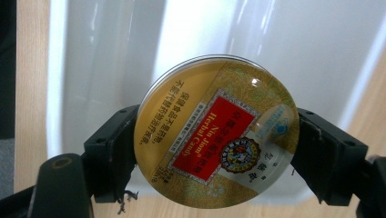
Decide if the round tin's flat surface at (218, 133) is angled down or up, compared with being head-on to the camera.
Down.
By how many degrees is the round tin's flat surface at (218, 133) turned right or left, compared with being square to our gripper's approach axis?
2° right.
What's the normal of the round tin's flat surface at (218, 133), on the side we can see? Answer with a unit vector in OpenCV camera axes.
(0.04, 0.31, -0.95)
